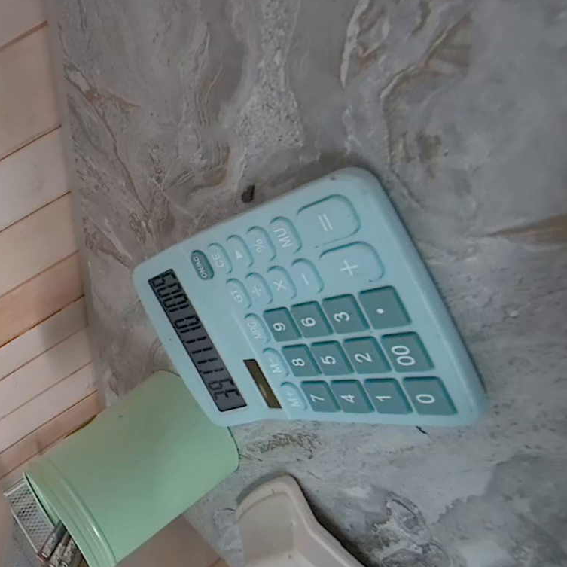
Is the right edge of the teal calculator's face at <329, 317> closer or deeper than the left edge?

closer

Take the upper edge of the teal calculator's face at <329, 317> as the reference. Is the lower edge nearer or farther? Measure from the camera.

farther

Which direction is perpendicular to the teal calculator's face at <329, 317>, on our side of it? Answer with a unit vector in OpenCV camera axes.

[-0.51, 0.49, -0.71]

